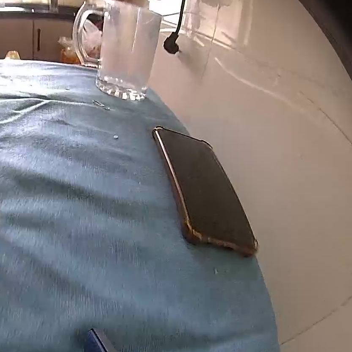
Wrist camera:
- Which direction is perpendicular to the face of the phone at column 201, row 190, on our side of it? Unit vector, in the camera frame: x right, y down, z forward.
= x=0.39, y=-0.77, z=-0.51
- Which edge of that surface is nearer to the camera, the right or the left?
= left
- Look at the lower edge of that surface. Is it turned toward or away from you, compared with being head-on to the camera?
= toward
